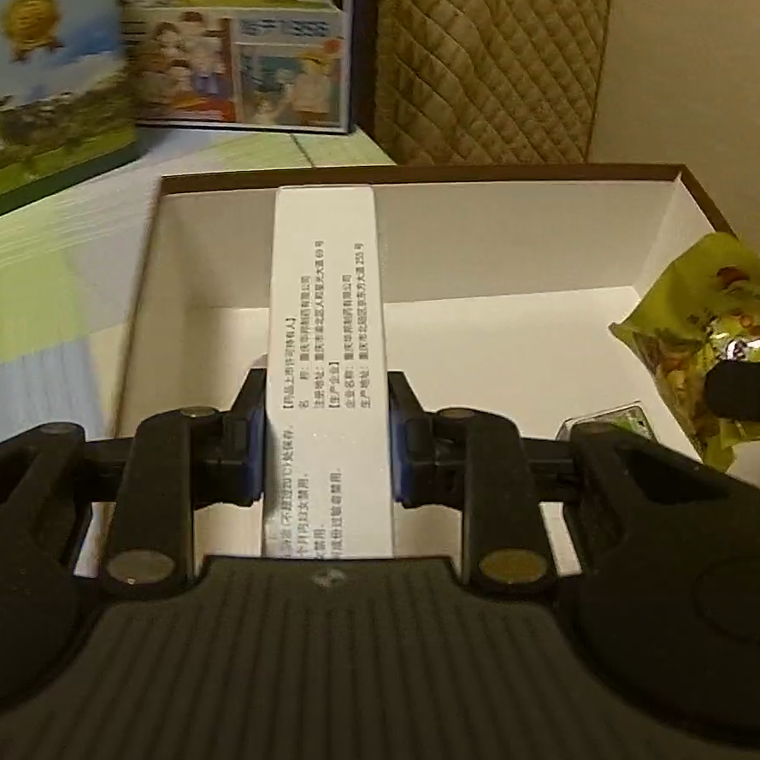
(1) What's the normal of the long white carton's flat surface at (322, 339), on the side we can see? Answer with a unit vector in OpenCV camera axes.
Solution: [0.06, -0.41, -0.91]
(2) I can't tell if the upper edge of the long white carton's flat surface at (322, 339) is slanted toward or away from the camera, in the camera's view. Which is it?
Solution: away from the camera
